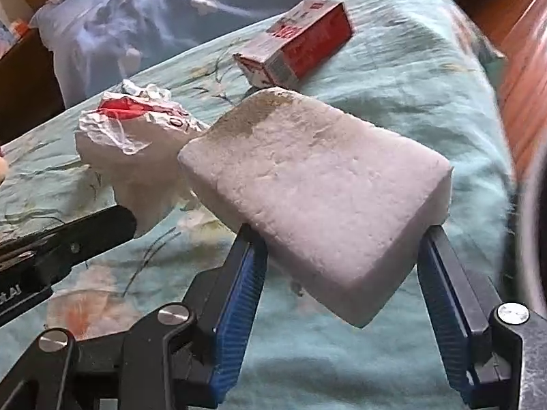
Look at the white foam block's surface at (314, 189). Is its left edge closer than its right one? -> No
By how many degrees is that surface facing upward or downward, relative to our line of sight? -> Upward by 38 deg
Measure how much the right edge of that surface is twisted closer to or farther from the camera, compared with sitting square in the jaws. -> Closer to the camera by 10 deg
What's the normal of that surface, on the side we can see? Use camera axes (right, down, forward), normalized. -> x=-0.28, y=-0.58, z=-0.77
